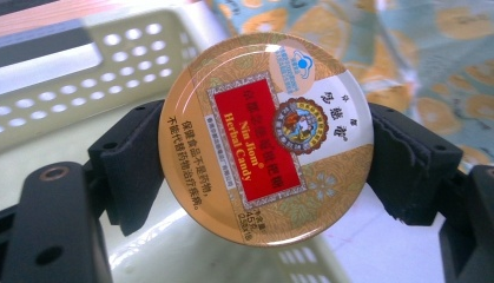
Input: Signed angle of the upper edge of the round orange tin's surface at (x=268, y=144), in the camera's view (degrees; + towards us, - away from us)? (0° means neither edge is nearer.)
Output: -4
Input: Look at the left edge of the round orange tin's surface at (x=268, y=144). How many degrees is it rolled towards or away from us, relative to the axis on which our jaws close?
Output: towards by 2°
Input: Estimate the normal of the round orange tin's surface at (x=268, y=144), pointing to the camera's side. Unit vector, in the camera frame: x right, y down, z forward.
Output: x=0.05, y=-0.08, z=-1.00
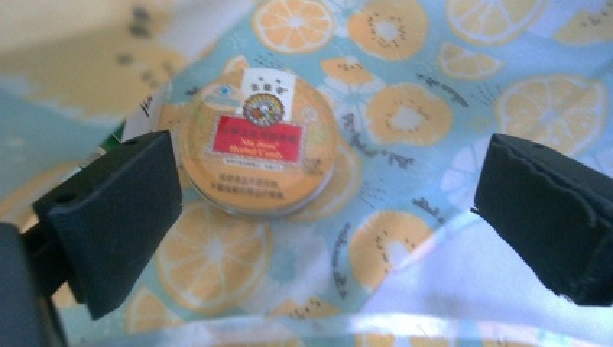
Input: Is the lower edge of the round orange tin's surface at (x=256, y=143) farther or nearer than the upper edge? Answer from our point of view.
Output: nearer
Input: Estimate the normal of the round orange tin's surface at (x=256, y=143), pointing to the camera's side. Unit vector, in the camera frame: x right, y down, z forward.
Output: x=0.11, y=-0.32, z=-0.94
